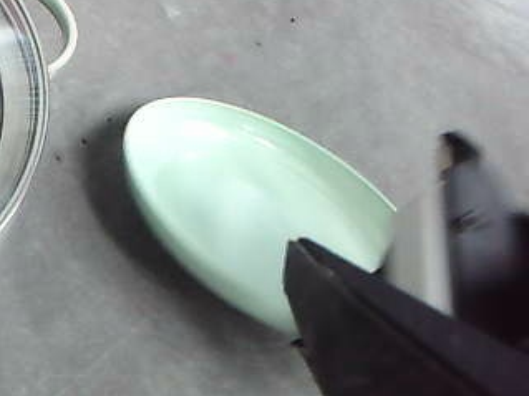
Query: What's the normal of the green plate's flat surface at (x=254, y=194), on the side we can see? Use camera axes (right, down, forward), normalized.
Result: x=0.52, y=-0.52, z=-0.68
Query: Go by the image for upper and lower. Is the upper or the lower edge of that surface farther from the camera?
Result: upper
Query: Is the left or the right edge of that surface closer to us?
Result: left
